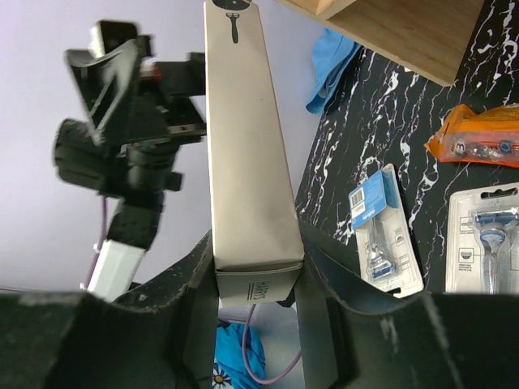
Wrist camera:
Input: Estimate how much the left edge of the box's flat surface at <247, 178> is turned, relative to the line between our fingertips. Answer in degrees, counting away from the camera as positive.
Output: -6
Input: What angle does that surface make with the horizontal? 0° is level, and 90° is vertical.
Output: 72°
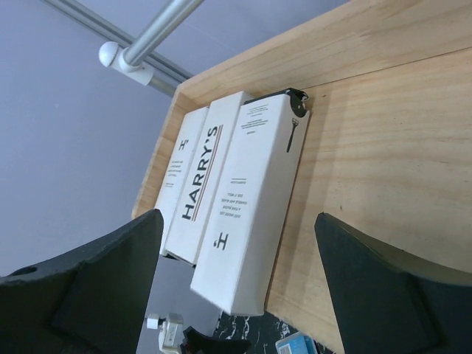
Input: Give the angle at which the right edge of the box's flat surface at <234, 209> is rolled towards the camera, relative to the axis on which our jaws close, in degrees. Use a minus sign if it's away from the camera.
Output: 48
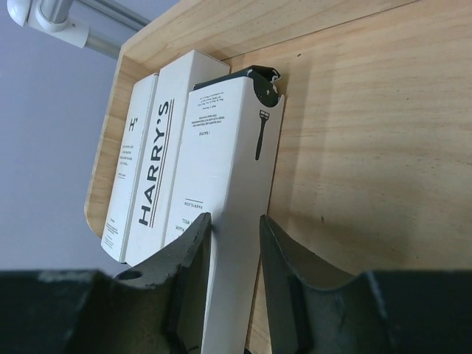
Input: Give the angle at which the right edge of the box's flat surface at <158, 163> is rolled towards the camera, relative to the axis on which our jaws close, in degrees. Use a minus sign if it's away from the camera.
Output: 47
